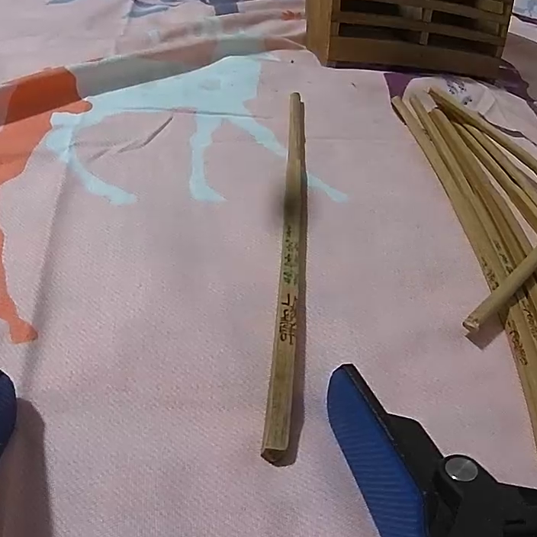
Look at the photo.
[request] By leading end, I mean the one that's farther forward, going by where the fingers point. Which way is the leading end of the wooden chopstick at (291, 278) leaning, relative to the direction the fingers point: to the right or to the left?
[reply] Right
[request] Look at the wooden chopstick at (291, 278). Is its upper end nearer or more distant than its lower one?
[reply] More distant
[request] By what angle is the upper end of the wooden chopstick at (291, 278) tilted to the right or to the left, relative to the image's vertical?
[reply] Right by 4 degrees
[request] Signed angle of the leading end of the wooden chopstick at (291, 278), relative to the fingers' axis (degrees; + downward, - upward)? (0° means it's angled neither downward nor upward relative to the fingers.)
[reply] -29
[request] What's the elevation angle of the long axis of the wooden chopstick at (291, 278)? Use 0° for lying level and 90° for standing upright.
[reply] 1 degree
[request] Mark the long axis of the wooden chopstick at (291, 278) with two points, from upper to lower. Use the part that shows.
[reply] (296, 93) and (273, 462)
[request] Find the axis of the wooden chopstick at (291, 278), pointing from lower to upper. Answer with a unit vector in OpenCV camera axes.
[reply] x=0.08, y=-0.70, z=0.71
